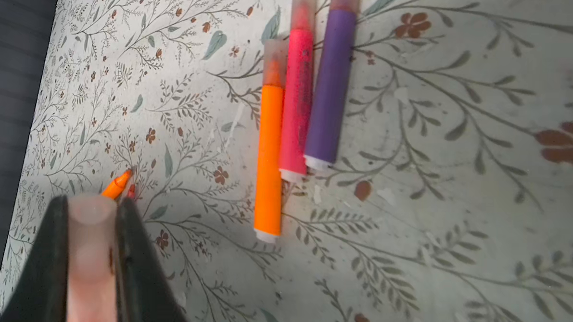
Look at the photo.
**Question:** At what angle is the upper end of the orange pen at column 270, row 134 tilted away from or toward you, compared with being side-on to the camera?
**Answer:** away by 8°

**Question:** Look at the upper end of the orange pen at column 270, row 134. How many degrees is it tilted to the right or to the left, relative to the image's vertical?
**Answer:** right by 2°

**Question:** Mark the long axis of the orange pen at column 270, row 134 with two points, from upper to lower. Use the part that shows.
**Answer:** column 274, row 39 and column 266, row 242

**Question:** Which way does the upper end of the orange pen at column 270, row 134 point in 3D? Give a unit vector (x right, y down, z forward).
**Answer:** [0.11, -0.99, 0.08]

